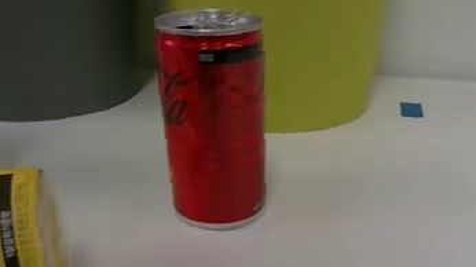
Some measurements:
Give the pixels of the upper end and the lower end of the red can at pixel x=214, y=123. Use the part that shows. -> x=208, y=10 and x=220, y=228
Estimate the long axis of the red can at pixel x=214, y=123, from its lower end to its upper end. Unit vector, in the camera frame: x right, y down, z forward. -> (-0.02, -0.92, -0.40)
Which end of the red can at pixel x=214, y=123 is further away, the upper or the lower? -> The lower end.
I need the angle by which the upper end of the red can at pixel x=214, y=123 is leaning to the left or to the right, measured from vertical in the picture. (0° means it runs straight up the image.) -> 3 degrees to the left.
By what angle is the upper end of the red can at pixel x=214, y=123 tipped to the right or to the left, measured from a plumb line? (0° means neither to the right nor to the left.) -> 1 degree to the right.
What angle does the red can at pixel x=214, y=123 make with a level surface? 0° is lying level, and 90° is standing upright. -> 88 degrees.
